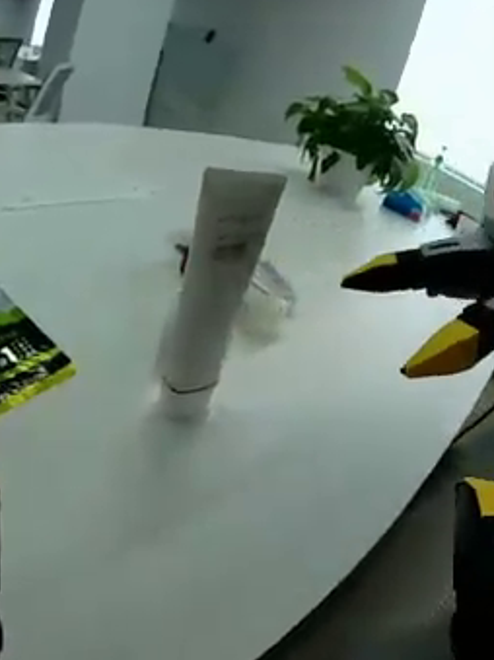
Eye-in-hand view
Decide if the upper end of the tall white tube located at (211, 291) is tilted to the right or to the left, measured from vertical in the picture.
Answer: right
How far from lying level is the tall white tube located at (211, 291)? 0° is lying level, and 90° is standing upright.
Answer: 88 degrees
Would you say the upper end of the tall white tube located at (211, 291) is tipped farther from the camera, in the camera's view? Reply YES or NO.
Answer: NO
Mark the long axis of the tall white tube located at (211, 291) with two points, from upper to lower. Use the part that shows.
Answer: (244, 165) and (179, 418)
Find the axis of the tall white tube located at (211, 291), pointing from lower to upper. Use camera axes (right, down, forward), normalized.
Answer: [0.26, -0.80, -0.55]
